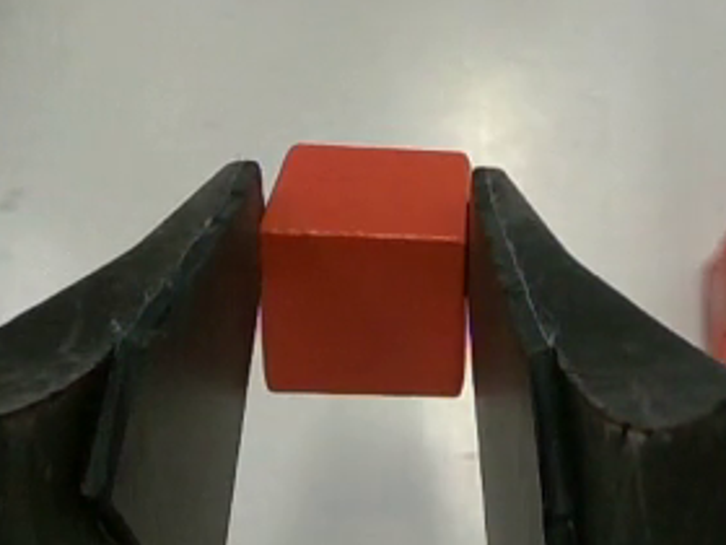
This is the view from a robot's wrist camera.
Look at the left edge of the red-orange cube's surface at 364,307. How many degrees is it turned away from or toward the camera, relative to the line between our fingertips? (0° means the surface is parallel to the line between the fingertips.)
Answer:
away by 2 degrees
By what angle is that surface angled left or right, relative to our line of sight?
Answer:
left by 5 degrees
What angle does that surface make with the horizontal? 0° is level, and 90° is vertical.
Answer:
45 degrees
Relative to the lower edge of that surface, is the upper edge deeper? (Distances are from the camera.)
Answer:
no
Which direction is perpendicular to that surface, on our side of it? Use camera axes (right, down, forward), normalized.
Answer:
[-0.08, 0.50, -0.86]
